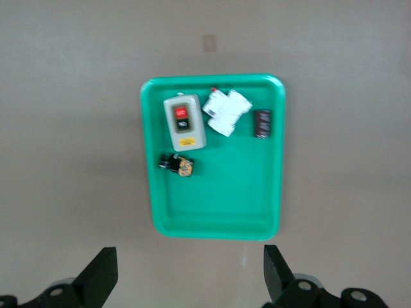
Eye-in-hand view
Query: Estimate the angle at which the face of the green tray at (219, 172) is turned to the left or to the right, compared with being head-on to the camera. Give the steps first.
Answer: Normal (right, down, forward): (-0.13, 0.27, -0.95)
Result: 4° to the left
